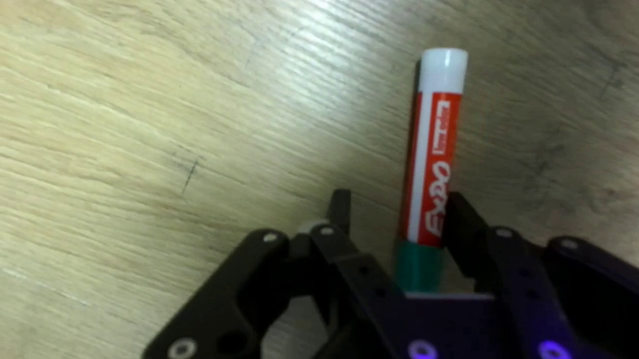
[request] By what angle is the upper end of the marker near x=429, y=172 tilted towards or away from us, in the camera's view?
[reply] 5 degrees towards.
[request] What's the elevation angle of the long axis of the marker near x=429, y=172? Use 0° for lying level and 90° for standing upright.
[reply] 1 degree.
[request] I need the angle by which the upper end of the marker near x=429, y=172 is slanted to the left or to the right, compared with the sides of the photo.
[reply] 7 degrees right.
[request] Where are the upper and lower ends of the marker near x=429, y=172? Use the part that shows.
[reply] x=445, y=48 and x=413, y=292
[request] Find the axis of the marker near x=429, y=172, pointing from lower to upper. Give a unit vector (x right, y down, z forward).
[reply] (0.09, -0.99, -0.13)
